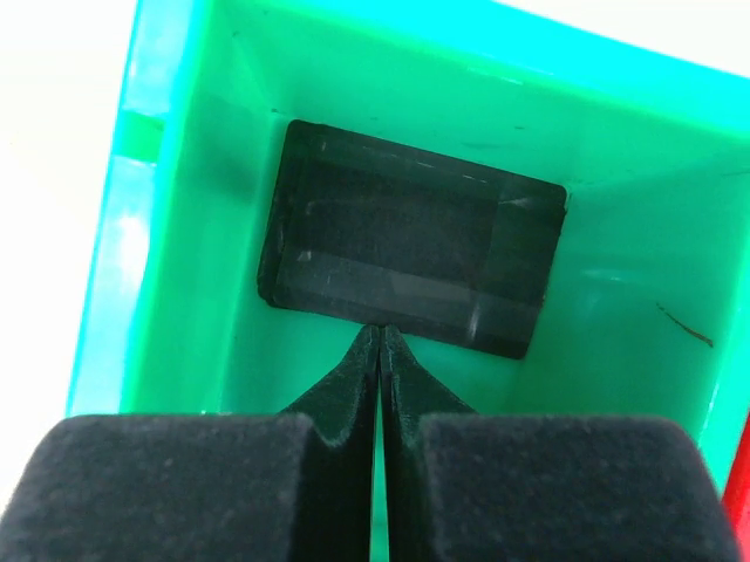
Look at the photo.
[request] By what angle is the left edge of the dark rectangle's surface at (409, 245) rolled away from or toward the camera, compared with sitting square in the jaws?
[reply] 6 degrees toward the camera
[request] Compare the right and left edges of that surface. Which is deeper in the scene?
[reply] the right edge
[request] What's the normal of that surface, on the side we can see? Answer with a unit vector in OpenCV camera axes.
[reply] (0.09, 0.10, -0.99)
